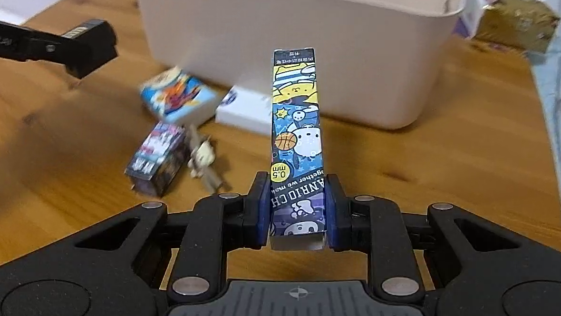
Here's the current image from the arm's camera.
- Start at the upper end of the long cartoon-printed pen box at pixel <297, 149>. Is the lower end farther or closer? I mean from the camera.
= Closer.
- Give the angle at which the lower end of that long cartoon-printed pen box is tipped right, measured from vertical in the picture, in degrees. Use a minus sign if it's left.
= 2
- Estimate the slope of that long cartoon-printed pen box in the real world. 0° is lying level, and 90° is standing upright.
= 8 deg.
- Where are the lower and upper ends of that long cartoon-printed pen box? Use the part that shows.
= <300, 250> and <294, 48>
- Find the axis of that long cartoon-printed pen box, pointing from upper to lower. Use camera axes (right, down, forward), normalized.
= [-0.01, 0.85, -0.53]
